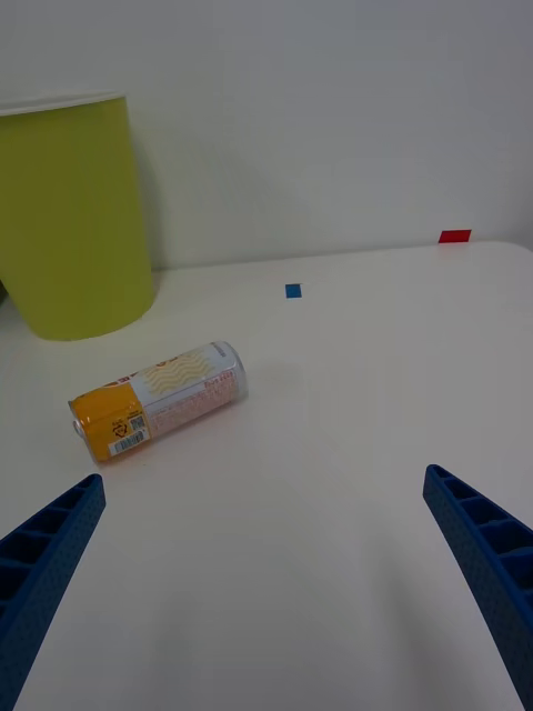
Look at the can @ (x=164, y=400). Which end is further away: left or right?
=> right
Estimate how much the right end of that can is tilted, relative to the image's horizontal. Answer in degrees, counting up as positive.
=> 25
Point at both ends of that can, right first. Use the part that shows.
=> (x=241, y=364) and (x=79, y=439)
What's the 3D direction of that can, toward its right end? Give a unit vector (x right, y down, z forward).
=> x=0.82, y=-0.39, z=0.42
